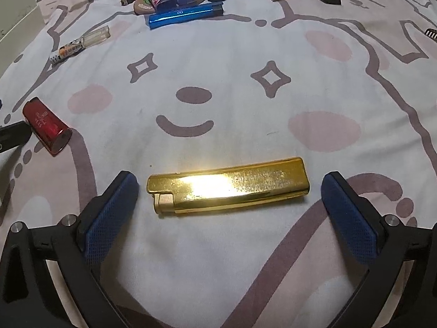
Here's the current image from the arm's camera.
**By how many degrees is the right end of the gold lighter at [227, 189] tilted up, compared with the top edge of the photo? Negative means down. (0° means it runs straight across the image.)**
8

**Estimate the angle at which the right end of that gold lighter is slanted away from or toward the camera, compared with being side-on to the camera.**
0 deg

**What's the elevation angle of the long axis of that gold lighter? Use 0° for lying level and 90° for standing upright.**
0 deg

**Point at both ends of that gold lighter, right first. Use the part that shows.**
[307, 174] and [147, 196]

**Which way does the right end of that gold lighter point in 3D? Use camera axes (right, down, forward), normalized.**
x=0.99, y=-0.13, z=-0.03

